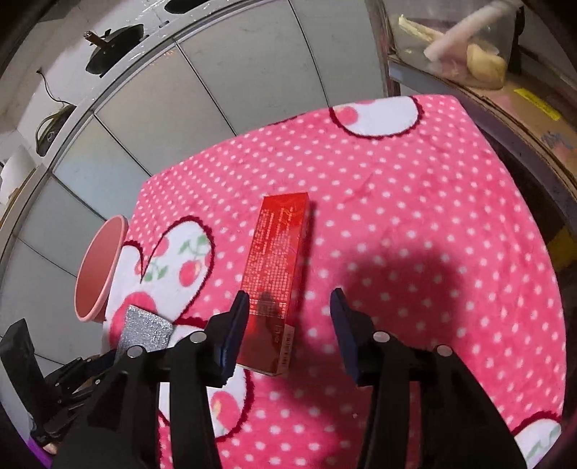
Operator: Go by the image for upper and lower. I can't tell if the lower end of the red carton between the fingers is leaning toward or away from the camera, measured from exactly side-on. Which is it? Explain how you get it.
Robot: Ends: lower column 266, row 375; upper column 283, row 189
Axis, upper to lower (right, down, forward): [-0.07, 0.87, -0.48]
Result: toward
